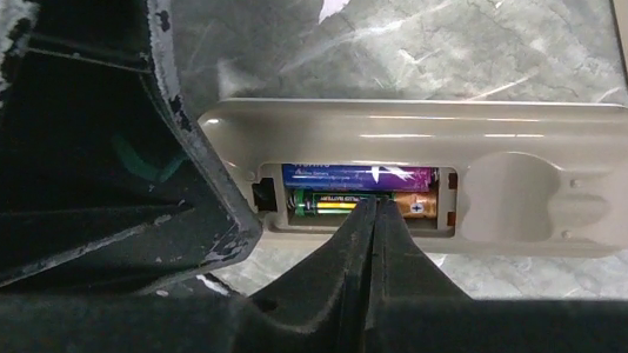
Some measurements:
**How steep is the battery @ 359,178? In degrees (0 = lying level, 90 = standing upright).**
1 deg

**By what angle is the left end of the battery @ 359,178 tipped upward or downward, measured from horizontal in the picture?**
0 deg

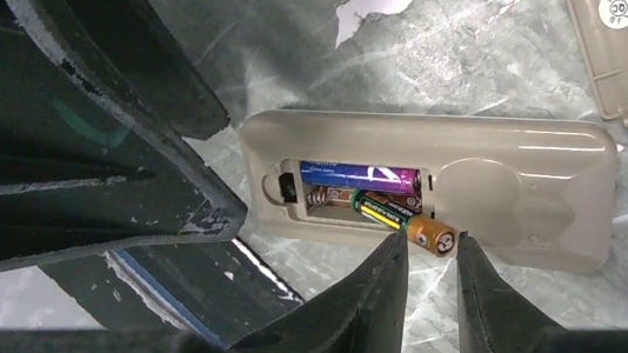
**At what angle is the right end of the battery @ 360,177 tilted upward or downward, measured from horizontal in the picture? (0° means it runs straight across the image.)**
Downward by 5 deg

